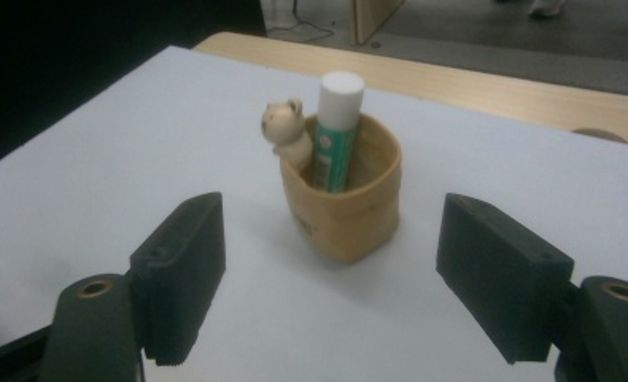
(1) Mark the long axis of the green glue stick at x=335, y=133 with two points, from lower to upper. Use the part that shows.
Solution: x=326, y=191 and x=344, y=73
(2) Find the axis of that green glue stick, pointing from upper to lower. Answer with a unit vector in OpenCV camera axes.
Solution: (-0.09, 0.72, 0.69)
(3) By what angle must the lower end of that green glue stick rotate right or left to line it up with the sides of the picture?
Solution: Turn it 9 deg right
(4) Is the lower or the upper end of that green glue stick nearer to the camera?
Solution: The upper end
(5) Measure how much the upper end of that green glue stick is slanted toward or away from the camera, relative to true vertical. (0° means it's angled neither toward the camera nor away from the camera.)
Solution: 5 deg away from the camera
